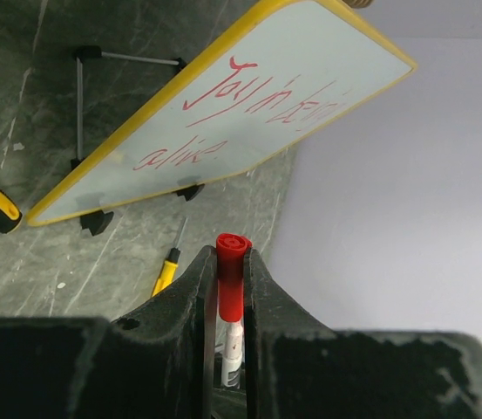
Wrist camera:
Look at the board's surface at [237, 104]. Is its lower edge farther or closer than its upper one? farther
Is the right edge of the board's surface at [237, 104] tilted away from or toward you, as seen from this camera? away
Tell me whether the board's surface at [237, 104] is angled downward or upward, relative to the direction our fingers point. down
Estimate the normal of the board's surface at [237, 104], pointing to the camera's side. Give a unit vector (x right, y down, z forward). [0.44, 0.90, -0.05]
